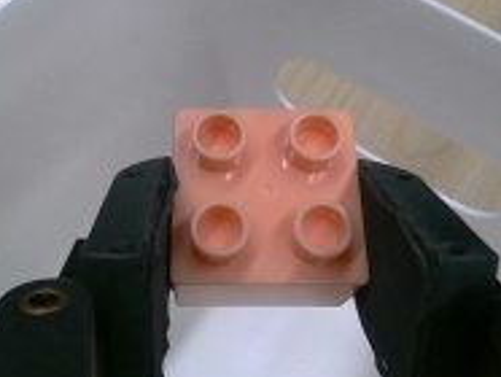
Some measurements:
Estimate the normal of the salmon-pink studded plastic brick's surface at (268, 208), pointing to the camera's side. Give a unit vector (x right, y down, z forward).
x=0.07, y=-0.38, z=-0.92

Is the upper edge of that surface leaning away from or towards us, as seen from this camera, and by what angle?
Away by 21 degrees

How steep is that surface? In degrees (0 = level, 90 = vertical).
9 degrees

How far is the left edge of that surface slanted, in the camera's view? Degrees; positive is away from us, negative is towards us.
-6

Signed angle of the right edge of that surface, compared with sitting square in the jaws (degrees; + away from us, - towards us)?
1

